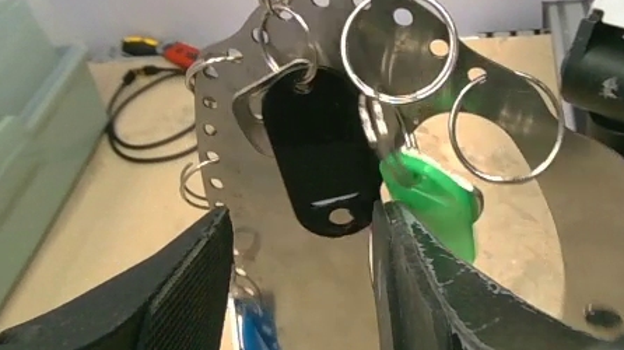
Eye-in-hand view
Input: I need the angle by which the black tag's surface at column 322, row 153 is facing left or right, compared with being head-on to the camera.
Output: 3° right
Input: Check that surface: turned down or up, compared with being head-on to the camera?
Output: down
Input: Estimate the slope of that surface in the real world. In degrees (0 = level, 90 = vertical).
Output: 69°
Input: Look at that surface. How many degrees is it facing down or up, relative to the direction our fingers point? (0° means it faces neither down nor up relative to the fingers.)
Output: 32° up
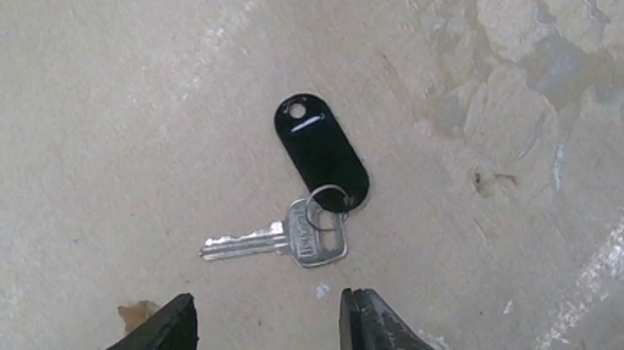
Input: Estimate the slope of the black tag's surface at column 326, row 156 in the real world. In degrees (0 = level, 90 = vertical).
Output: 1°
